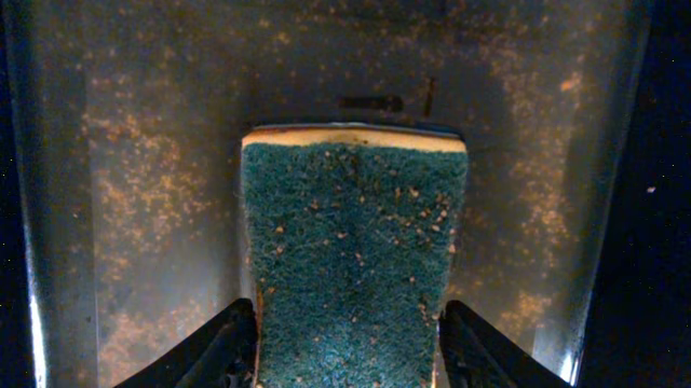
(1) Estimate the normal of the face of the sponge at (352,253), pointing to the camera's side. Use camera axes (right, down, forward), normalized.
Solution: x=0.01, y=0.16, z=-0.99
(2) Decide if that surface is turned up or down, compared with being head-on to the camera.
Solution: down
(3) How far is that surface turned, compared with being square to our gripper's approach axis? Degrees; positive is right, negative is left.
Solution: 1
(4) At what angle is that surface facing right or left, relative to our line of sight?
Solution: right by 1°
